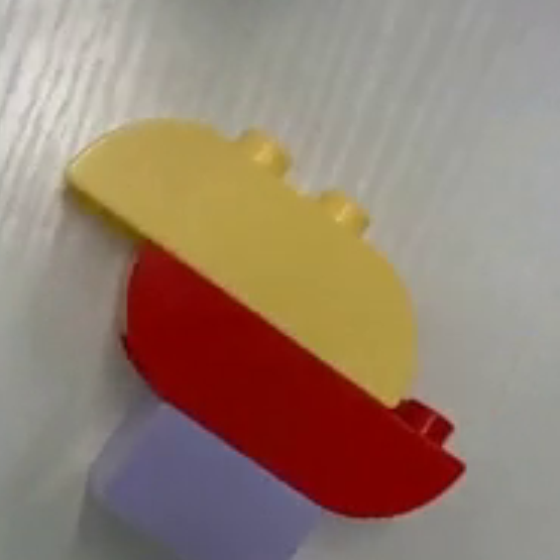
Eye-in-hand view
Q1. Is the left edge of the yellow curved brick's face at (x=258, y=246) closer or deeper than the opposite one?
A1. Closer

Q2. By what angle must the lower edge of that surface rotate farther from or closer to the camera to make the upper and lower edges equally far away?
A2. Turn it 3 degrees farther from the camera

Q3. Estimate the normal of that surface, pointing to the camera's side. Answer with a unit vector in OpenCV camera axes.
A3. x=0.20, y=-0.02, z=-0.98

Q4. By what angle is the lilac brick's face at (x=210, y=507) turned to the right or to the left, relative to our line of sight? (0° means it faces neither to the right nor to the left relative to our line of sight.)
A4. 9 degrees right

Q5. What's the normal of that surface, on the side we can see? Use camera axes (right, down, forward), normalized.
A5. x=0.21, y=-0.02, z=-0.98

